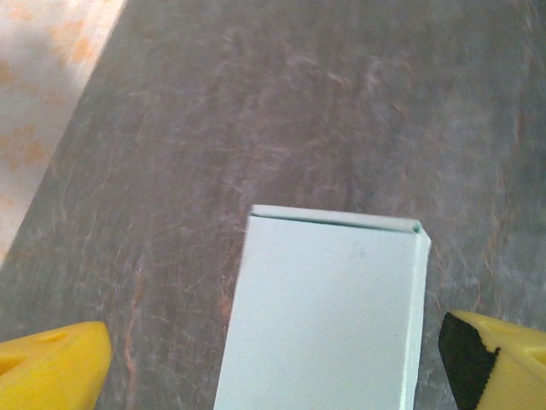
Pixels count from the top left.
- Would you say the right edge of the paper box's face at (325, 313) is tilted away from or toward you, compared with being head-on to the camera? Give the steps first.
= Normal (right, down, forward): (-0.46, -0.22, -0.86)
Result: Toward.
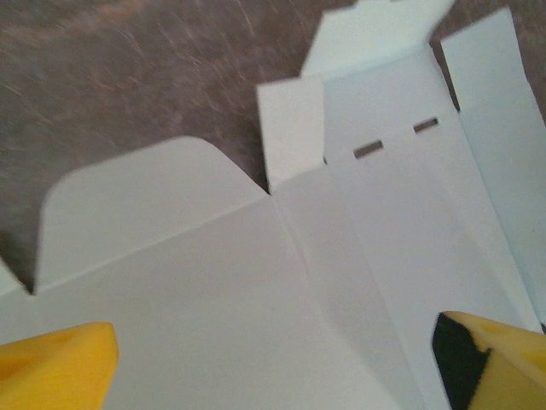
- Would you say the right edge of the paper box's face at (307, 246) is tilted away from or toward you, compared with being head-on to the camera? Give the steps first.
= Normal (right, down, forward): (0.34, -0.10, -0.94)
Result: Away.
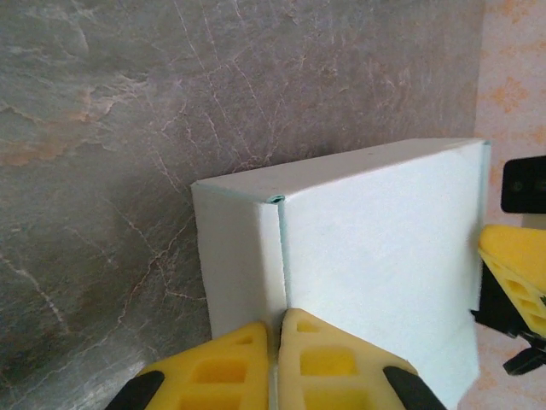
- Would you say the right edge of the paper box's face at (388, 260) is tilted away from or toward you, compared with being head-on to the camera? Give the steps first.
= Normal (right, down, forward): (0.65, 0.11, -0.75)
Result: Away.
